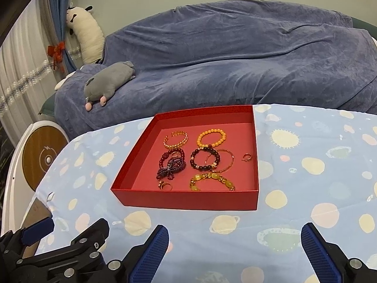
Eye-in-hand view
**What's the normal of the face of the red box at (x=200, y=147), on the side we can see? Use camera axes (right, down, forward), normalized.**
[-0.24, -0.78, -0.58]

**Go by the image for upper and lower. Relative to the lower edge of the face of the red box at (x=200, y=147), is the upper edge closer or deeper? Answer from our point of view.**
deeper

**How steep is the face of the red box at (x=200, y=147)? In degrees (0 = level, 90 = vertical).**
0 degrees

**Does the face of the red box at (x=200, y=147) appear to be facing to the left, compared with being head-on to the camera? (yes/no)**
yes

